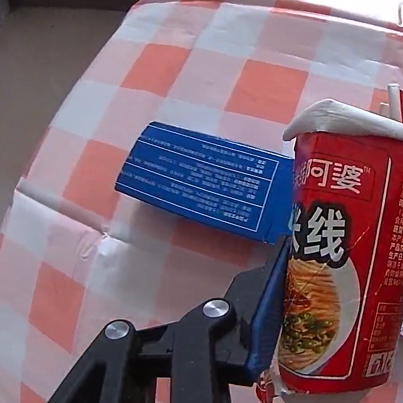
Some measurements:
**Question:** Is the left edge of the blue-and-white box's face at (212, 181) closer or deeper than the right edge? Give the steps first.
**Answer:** Normal (right, down, forward): (-0.27, -0.29, -0.92)
Result: Deeper.

